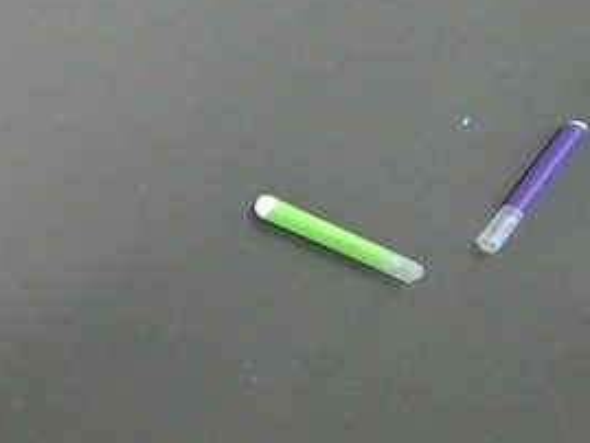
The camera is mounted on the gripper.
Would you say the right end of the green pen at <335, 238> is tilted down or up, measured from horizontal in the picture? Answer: down
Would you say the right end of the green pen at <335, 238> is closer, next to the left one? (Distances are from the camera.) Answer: no
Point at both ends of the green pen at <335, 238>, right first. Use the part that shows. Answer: <421, 276> and <255, 203>
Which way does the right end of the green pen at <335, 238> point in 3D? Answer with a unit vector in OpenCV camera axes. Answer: x=0.76, y=0.37, z=0.54
